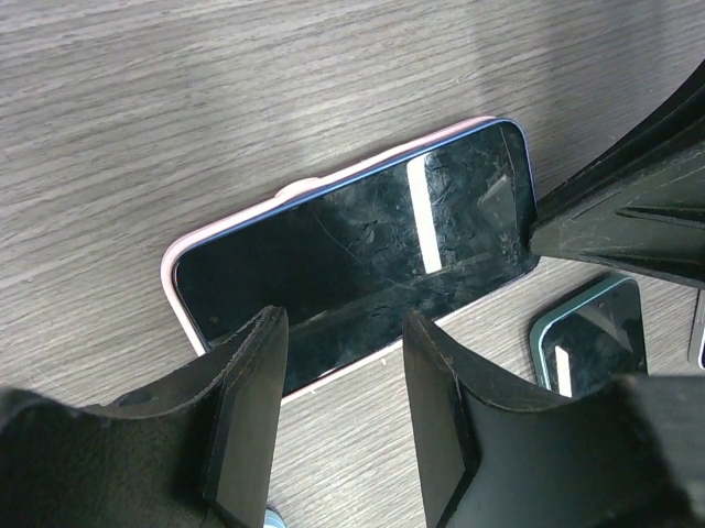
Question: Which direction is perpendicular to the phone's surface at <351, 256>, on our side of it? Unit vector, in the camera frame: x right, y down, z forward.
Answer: [0.33, 0.25, -0.91]

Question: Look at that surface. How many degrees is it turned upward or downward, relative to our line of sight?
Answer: 14° down

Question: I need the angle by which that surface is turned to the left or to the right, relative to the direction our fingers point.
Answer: 23° right

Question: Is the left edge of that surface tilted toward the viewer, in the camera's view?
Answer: yes

